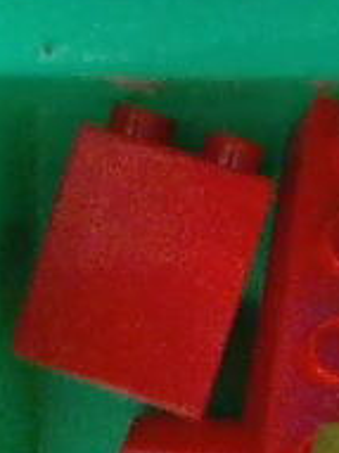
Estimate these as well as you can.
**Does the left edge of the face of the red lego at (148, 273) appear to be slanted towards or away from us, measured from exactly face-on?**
Away.

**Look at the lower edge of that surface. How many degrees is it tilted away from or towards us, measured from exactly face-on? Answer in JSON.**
{"direction": "away", "degrees": 10}

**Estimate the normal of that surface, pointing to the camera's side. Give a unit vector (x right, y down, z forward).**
(-0.12, 0.12, -0.99)

